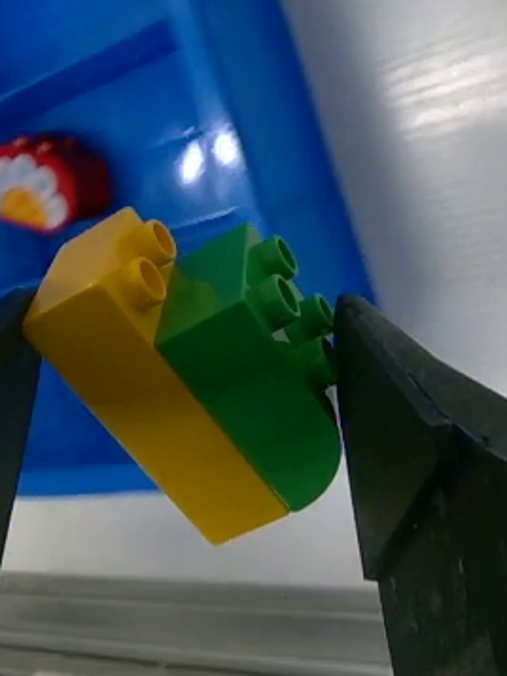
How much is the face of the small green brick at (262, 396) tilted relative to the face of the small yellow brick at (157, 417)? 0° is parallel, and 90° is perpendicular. 2 deg.
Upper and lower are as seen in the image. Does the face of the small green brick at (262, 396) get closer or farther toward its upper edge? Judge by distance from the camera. Closer.
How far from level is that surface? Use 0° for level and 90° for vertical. 28 deg.
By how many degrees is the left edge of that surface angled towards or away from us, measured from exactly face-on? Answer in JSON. {"direction": "away", "degrees": 1}
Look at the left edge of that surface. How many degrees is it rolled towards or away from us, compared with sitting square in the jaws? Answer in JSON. {"direction": "away", "degrees": 4}
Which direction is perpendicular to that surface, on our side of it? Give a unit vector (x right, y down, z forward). x=-0.02, y=0.54, z=-0.84
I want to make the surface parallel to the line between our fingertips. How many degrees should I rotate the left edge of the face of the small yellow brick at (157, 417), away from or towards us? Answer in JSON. {"turn": "towards", "degrees": 6}
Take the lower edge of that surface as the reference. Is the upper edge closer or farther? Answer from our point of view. Closer.
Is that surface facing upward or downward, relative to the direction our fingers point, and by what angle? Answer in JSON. {"direction": "up", "degrees": 26}
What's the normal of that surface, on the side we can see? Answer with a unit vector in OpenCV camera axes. x=-0.07, y=0.54, z=-0.84
